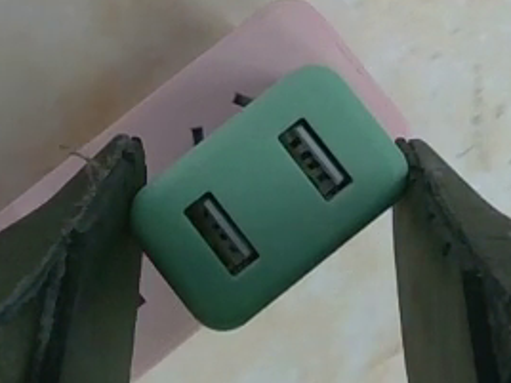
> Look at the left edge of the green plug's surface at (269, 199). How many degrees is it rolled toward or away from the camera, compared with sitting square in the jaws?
0 degrees
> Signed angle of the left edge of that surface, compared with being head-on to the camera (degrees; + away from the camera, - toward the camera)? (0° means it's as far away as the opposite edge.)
0
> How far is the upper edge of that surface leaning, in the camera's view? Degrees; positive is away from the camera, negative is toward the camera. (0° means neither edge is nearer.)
-4
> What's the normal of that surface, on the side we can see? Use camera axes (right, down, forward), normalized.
(-0.01, 0.06, -1.00)
